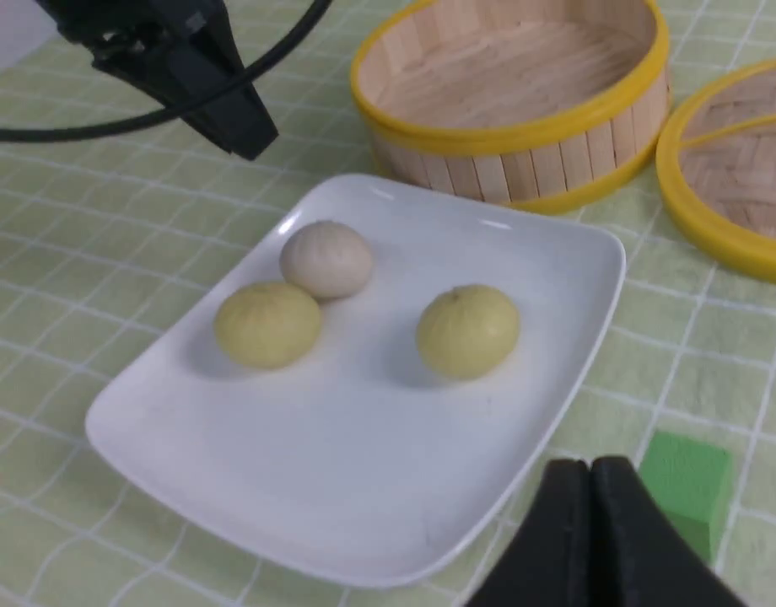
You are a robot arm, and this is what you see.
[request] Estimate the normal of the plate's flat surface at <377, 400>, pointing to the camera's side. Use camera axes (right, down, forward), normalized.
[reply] [-0.26, -0.69, -0.67]
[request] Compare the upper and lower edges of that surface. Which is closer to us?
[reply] Lower.
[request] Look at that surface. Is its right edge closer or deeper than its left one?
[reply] Closer.
